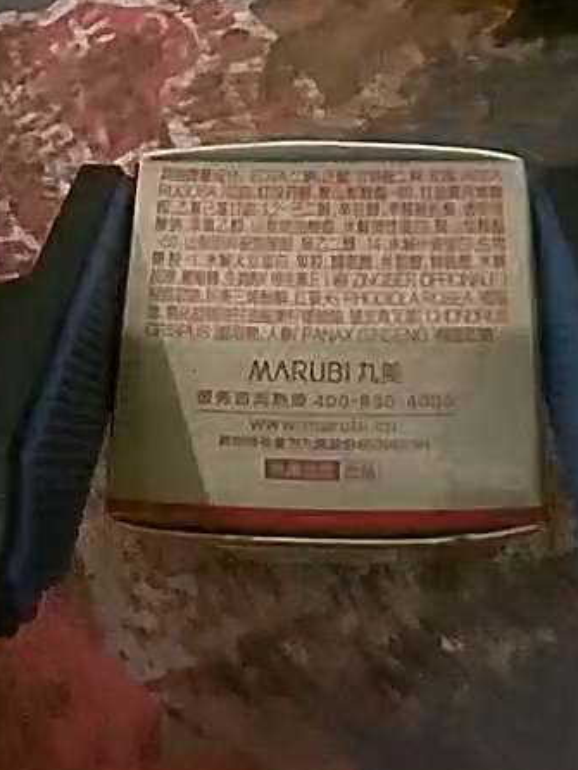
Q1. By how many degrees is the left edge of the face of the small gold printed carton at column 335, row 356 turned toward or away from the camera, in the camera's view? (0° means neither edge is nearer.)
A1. Away from the camera by 1 degree

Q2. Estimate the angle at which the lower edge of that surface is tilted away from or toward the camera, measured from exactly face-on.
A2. Toward the camera by 5 degrees

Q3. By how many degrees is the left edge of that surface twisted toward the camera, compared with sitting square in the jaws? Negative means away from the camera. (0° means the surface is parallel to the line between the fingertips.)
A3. -2

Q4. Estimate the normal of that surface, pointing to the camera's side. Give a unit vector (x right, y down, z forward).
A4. x=-0.06, y=-0.06, z=-1.00

